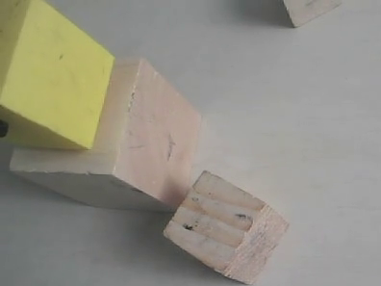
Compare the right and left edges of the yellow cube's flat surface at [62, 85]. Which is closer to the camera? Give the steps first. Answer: Normal (right, down, forward): (0.85, 0.03, -0.53)
Result: left
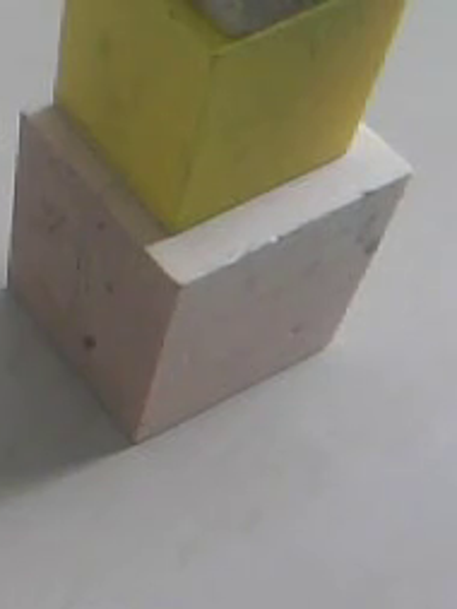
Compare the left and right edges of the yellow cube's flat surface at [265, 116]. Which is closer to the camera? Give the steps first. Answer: Normal (right, down, forward): (0.58, 0.68, -0.44)
Result: left
